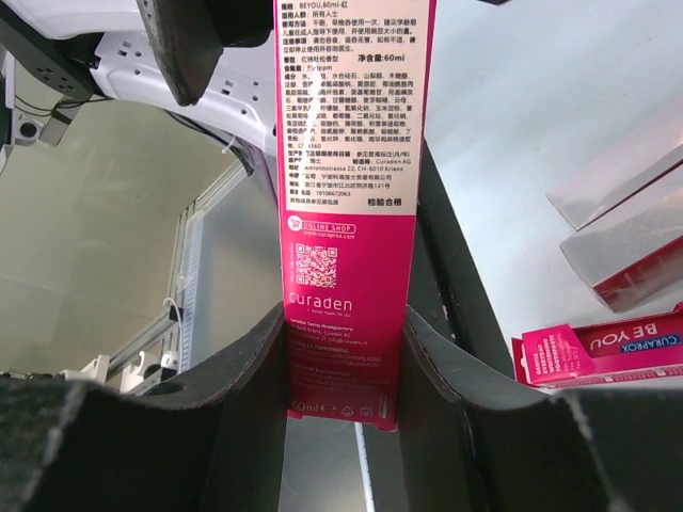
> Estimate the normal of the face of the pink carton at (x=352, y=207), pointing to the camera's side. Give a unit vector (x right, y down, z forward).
x=-0.12, y=0.33, z=-0.94
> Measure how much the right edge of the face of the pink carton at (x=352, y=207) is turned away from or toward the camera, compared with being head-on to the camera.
6° toward the camera
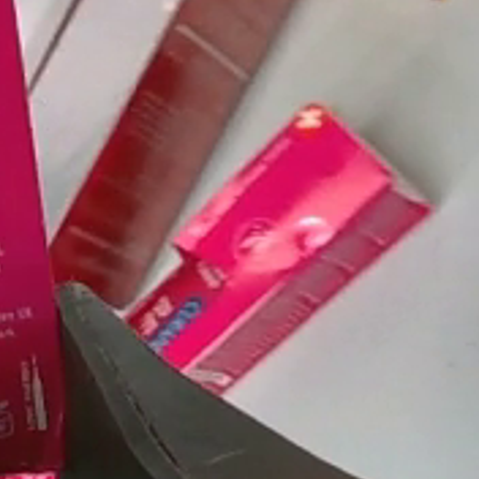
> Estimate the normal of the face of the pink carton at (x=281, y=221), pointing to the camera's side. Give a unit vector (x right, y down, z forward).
x=-0.42, y=-0.15, z=-0.89
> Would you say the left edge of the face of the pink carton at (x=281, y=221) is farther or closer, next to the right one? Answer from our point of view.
Farther
